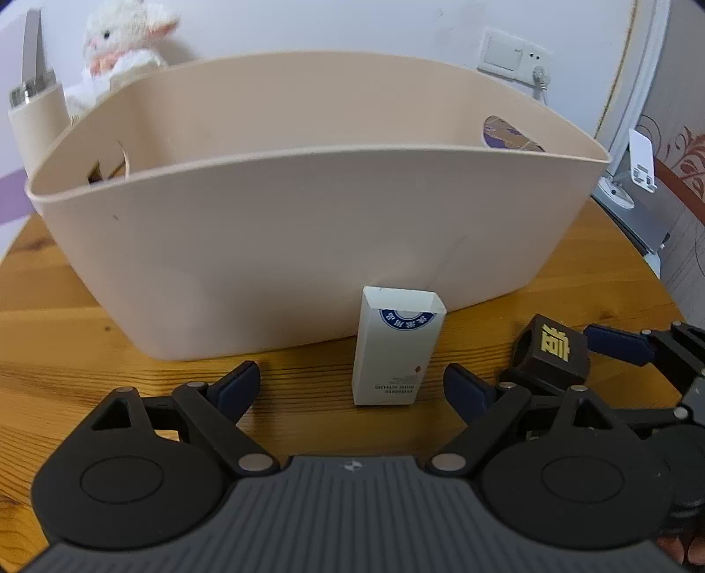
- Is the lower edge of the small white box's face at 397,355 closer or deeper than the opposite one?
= Deeper
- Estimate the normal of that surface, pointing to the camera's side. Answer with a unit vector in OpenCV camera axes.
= (0.02, 0.50, -0.87)
